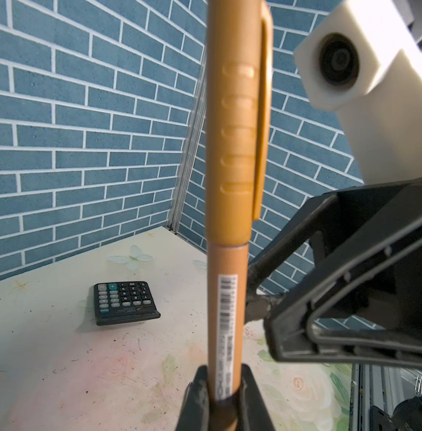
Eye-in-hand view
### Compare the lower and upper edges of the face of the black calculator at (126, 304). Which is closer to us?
The lower edge.

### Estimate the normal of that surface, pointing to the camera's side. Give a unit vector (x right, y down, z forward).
(0.24, -0.93, -0.28)

